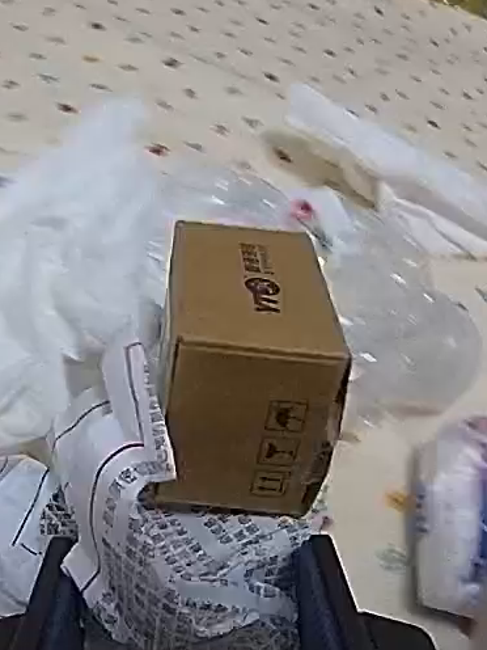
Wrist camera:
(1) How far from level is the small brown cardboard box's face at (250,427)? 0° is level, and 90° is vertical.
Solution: 78 degrees
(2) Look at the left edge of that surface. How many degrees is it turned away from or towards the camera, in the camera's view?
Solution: 5 degrees towards
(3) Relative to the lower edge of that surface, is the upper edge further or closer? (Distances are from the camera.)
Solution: Closer
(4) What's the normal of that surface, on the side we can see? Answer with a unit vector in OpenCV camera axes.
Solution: (0.06, 0.48, -0.88)
